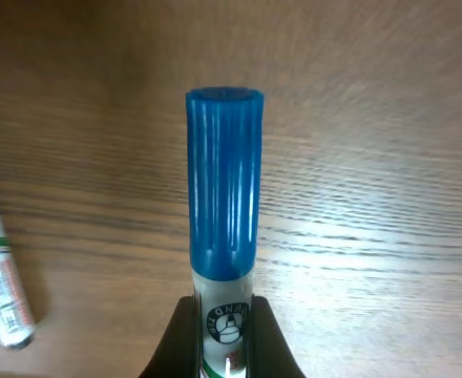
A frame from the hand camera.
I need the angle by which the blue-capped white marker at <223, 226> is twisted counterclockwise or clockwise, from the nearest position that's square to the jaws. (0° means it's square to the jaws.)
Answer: 1° CW.
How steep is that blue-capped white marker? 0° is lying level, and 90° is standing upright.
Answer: 8°.
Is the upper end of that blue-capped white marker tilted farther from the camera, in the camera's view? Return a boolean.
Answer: False
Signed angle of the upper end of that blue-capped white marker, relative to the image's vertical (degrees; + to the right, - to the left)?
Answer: 2
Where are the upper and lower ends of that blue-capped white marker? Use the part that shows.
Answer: <226, 87> and <219, 377>
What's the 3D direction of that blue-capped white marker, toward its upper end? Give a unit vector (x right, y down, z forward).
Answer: x=0.03, y=-0.94, z=-0.34
